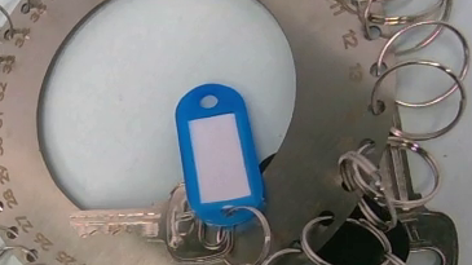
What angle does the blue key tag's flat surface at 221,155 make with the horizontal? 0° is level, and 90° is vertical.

8°

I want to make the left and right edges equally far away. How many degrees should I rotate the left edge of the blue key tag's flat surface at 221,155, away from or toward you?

turn it toward me by 4°

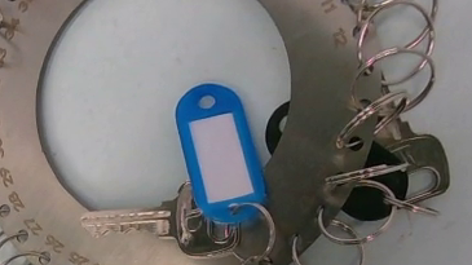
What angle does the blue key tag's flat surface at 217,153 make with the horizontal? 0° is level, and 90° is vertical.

8°

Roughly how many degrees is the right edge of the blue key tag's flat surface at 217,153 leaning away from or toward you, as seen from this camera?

toward by 5°

